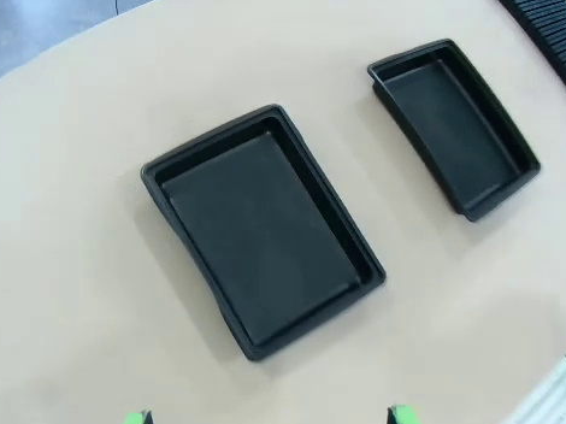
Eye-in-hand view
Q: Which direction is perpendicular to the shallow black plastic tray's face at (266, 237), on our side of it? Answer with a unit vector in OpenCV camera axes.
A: [0.18, -0.27, -0.94]
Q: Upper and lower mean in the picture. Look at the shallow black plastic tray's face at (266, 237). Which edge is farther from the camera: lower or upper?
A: Upper
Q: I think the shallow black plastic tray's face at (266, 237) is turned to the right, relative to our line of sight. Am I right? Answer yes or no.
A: Yes
